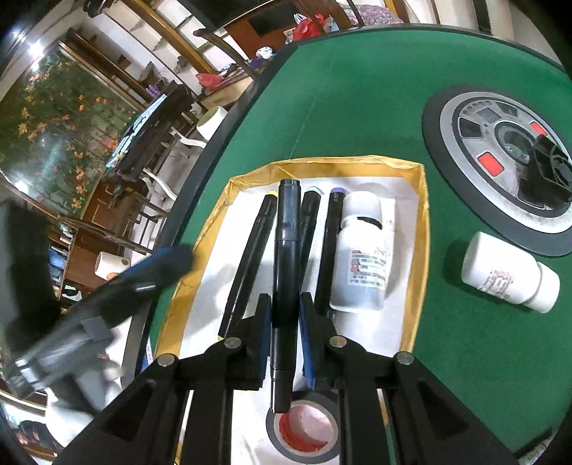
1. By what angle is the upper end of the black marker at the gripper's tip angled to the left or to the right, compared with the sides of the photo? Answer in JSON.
{"direction": "right", "degrees": 3}
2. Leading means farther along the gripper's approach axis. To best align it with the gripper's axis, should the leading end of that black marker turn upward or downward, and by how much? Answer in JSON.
{"turn": "down", "degrees": 63}
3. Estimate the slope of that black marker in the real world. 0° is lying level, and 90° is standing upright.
10 deg.
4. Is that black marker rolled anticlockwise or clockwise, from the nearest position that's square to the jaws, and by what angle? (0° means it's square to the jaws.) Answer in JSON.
{"direction": "clockwise", "degrees": 3}
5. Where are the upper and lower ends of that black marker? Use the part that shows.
(x=291, y=179) and (x=280, y=414)
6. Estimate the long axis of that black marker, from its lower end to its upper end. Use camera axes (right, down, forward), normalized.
x=0.04, y=-0.97, z=0.25
